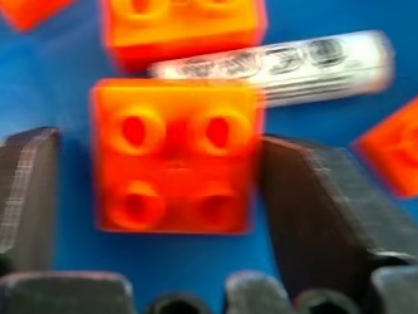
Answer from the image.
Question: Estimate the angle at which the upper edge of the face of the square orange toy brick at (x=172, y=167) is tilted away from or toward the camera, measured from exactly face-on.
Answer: toward by 16 deg

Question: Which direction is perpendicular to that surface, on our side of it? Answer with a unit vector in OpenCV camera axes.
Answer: x=0.01, y=0.26, z=-0.97

